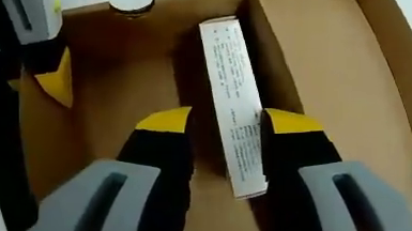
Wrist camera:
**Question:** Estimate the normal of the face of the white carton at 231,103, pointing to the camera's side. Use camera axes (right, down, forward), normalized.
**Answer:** (0.02, -0.09, -1.00)

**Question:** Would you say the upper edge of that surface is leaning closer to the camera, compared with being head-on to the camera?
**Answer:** no

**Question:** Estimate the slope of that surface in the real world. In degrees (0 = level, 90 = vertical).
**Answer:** 3 degrees

